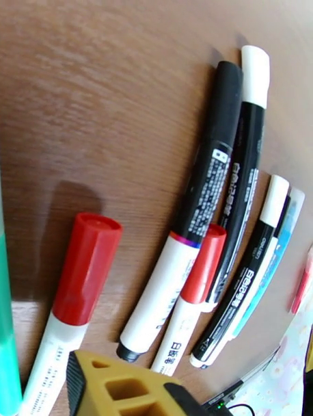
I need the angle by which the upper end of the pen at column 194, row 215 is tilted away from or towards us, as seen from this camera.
towards us by 4 degrees
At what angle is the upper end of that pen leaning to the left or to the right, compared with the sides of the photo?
to the right by 20 degrees
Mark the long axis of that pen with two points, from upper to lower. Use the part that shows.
column 230, row 62 and column 123, row 359
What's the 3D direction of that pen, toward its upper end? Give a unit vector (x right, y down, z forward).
(0.36, -0.93, -0.08)
